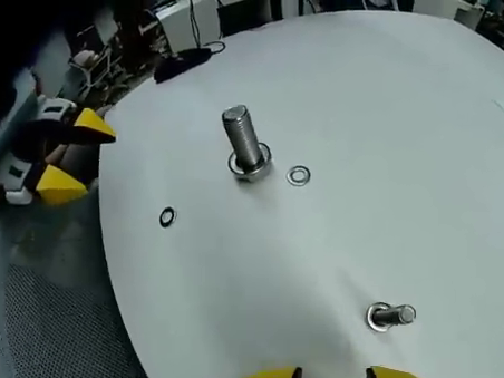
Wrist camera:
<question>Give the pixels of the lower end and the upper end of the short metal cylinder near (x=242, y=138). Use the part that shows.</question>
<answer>(x=254, y=170) and (x=232, y=107)</answer>
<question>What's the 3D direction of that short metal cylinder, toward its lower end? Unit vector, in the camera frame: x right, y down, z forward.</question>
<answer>[0.25, 0.56, 0.79]</answer>
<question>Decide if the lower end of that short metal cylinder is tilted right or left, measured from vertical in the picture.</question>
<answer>right</answer>
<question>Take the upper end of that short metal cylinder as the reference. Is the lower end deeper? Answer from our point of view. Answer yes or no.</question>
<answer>yes</answer>
